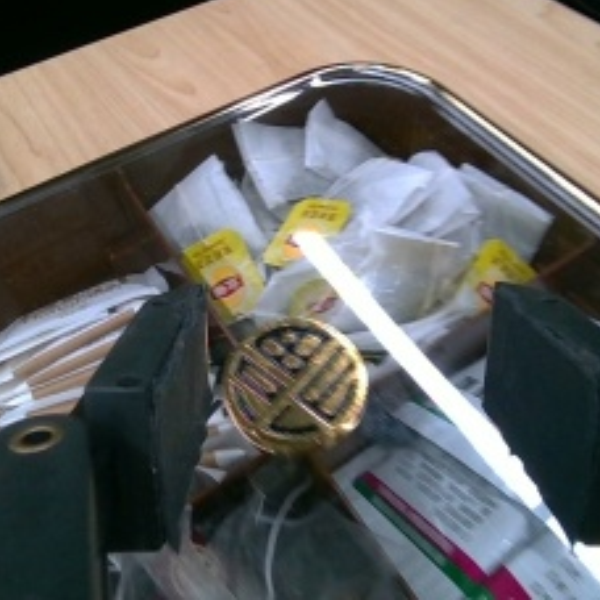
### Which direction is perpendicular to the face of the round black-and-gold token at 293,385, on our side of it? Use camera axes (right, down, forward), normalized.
(-0.07, -0.54, -0.84)

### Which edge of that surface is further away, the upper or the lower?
Upper.

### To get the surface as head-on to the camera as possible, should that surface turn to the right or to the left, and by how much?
Turn it right by 5 deg.

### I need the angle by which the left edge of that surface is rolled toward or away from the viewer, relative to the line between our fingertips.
Away by 5 deg.

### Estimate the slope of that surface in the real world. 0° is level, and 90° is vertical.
2 deg.

